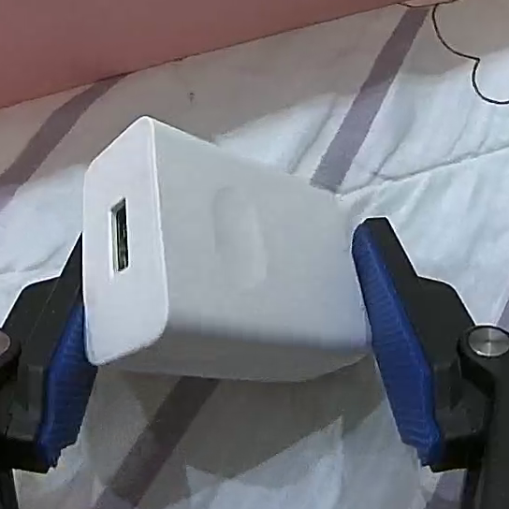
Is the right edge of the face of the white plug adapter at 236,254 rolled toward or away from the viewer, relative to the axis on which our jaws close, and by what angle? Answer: 38 degrees away
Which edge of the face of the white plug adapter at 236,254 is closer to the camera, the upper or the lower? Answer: Lower
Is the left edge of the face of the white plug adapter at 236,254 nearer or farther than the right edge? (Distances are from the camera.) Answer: Nearer
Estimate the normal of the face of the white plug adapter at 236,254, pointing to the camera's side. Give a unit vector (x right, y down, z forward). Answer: x=0.65, y=-0.39, z=-0.66
